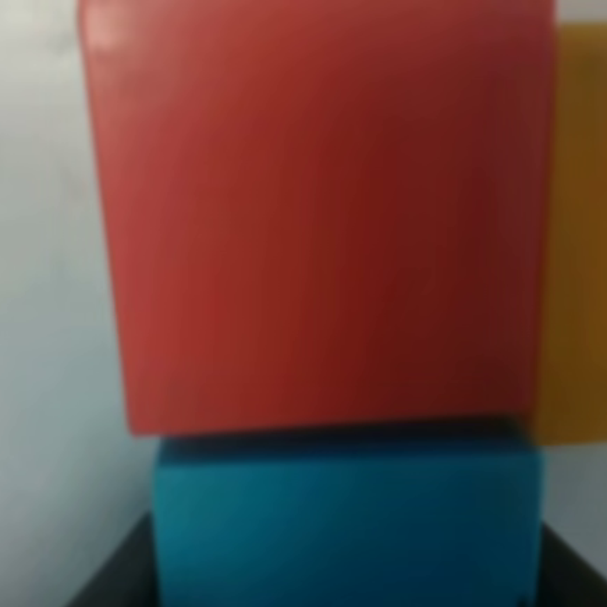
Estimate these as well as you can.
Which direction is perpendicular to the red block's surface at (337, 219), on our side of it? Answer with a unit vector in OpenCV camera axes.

[0.07, 0.28, -0.96]

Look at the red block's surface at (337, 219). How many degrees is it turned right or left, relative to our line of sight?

6° right

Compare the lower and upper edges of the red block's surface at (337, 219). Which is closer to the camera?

Upper

